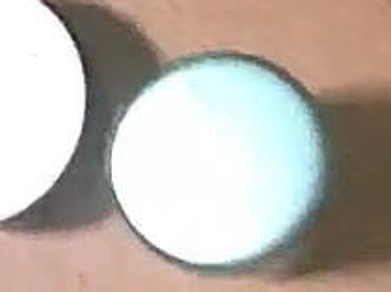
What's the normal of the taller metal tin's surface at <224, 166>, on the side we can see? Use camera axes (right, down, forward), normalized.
x=-0.15, y=-0.12, z=-0.98
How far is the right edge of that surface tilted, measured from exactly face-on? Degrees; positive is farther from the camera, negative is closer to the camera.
-7
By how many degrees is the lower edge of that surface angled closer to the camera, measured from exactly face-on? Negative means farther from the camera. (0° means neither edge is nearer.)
6
